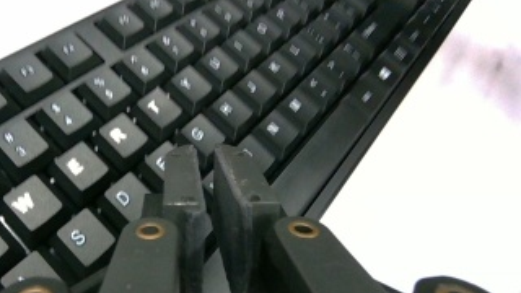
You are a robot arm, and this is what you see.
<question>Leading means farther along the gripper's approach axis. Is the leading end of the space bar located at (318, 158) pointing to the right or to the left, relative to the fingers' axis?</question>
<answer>Right</answer>
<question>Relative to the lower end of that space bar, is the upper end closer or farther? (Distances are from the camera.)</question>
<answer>Farther</answer>
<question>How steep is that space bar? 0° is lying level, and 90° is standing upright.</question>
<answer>1 deg</answer>
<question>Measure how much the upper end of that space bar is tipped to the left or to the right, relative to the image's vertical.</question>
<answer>Right by 37 deg</answer>
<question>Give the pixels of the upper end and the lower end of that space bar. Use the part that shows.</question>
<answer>(360, 104) and (280, 209)</answer>
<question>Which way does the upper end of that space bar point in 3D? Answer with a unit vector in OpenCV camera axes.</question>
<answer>[0.52, -0.58, 0.62]</answer>
